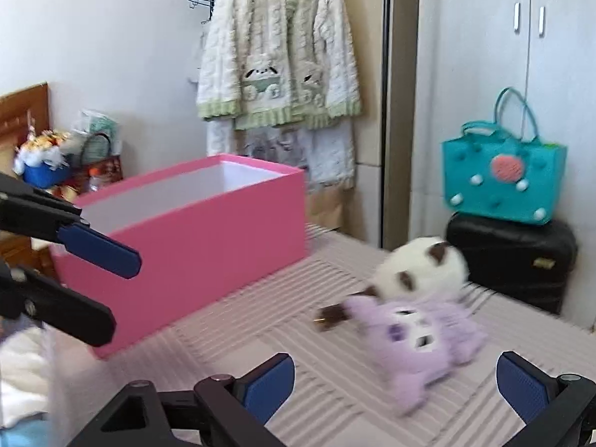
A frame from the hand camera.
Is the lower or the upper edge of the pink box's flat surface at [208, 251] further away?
the lower edge

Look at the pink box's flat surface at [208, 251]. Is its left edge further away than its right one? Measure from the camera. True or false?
false

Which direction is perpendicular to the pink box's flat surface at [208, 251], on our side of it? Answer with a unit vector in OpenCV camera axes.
(0.65, 0.26, -0.72)

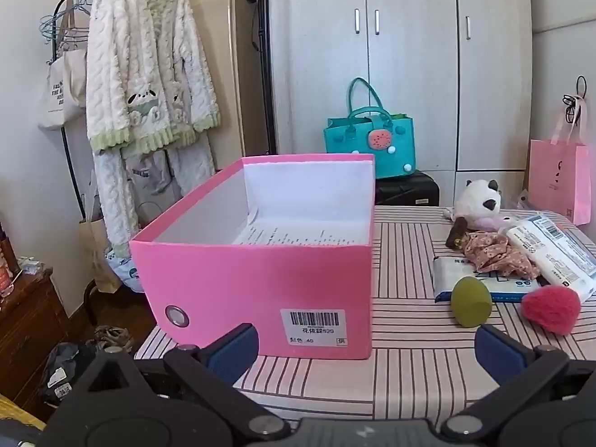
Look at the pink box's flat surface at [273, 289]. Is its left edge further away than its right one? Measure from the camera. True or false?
true

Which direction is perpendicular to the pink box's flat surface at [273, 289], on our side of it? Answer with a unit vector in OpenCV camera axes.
(-0.19, 0.42, -0.89)

